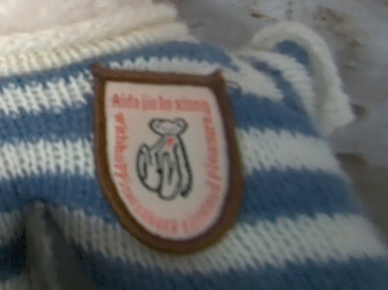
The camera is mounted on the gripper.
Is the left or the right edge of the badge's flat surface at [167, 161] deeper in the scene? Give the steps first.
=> Normal (right, down, forward): x=0.44, y=-0.11, z=-0.89
Result: the right edge
